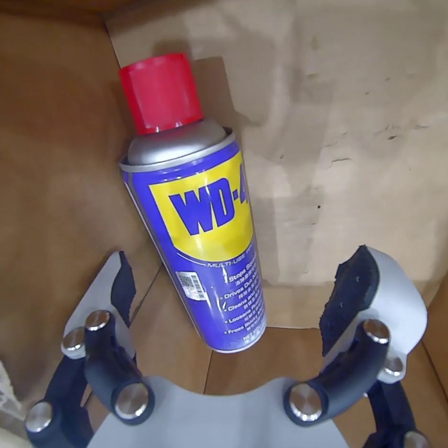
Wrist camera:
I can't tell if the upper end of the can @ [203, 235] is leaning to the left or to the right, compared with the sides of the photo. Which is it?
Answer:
to the left
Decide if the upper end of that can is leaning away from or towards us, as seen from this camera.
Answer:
towards us
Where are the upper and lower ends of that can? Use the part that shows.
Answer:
[164, 113] and [239, 351]
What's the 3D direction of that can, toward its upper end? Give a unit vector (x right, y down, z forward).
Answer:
(-0.21, -0.85, -0.48)
